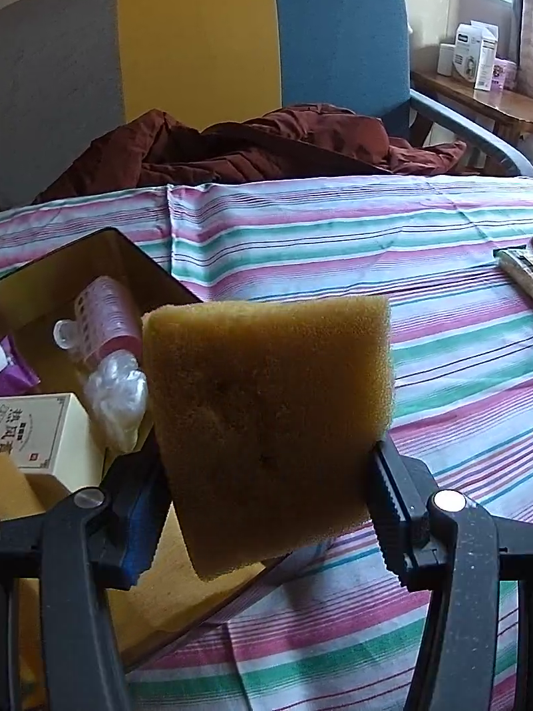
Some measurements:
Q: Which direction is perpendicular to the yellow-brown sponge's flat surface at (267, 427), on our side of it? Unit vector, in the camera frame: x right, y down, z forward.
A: (0.23, 0.14, -0.96)
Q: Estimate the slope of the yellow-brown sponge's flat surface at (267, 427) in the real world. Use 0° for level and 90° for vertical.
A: 50 degrees
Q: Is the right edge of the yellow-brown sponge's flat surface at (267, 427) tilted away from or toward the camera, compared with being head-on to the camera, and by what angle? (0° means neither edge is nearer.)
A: 14 degrees away from the camera
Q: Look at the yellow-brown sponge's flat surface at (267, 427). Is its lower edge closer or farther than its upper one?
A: Farther
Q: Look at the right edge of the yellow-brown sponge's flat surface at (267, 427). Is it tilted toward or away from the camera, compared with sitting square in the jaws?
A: Away from the camera
